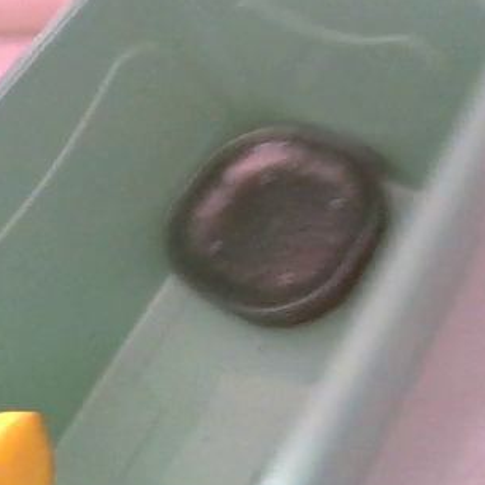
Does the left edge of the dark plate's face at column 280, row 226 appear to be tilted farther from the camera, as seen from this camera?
Yep
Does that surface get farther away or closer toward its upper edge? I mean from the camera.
Farther away
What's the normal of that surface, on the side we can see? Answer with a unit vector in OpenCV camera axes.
(-0.35, -0.40, -0.84)
